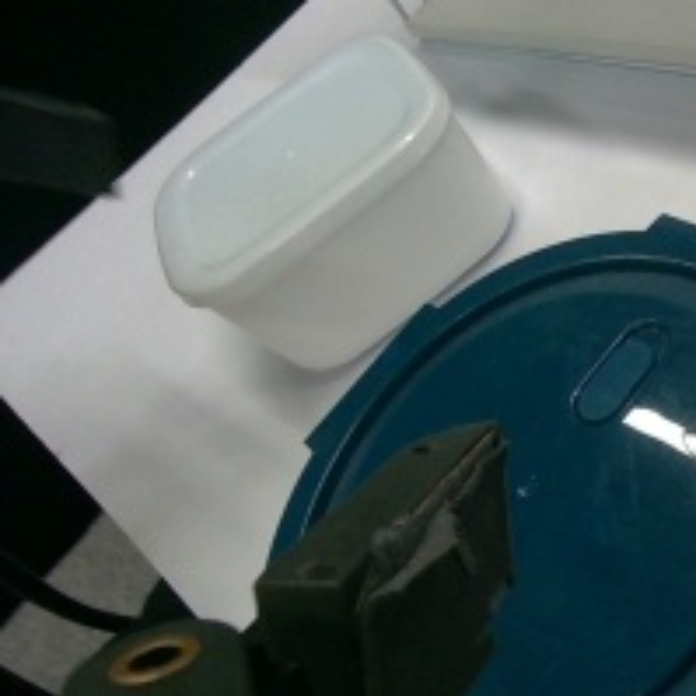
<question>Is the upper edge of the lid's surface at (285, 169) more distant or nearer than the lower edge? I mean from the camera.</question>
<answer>More distant.</answer>
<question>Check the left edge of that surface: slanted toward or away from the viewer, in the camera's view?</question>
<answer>Away from the viewer.</answer>
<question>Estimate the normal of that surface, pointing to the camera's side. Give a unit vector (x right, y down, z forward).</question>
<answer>(-0.65, -0.53, -0.55)</answer>
